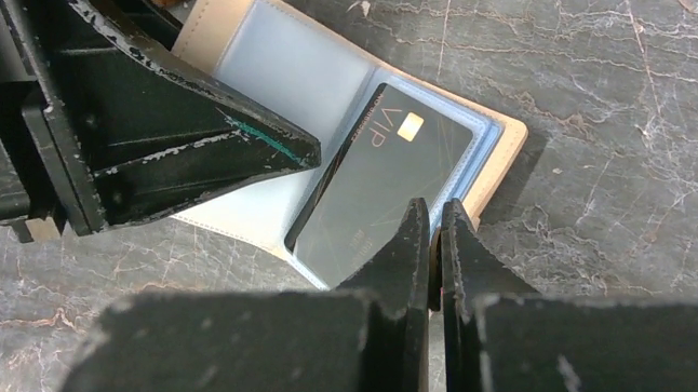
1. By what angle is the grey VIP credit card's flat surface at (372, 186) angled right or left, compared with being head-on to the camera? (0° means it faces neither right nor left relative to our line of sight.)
left by 28 deg
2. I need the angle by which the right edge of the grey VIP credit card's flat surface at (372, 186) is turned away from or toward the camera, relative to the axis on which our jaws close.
toward by 19 deg
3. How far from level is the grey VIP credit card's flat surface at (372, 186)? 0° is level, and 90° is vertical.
5 deg
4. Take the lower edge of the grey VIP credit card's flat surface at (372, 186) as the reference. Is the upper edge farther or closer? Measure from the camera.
farther
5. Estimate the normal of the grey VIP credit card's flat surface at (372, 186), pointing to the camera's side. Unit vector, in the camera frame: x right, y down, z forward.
[-0.50, -0.13, -0.86]
